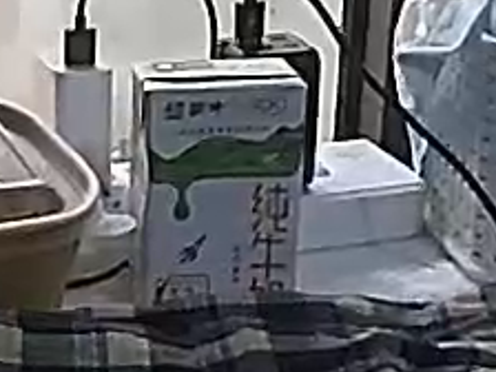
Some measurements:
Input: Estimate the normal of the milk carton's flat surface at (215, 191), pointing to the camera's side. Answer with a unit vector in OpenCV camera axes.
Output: x=0.12, y=0.35, z=-0.93
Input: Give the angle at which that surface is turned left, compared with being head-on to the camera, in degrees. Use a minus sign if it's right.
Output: -6
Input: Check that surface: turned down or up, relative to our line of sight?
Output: Down.
